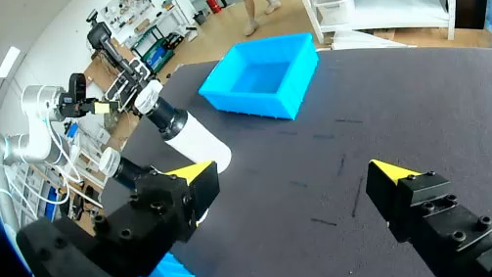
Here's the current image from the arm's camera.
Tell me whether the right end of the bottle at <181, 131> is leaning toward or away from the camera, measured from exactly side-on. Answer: Away.
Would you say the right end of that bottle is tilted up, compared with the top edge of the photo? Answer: Nope.
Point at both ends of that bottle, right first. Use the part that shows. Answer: <229, 163> and <137, 95>
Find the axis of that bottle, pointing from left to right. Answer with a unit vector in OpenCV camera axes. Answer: x=0.62, y=0.48, z=0.62
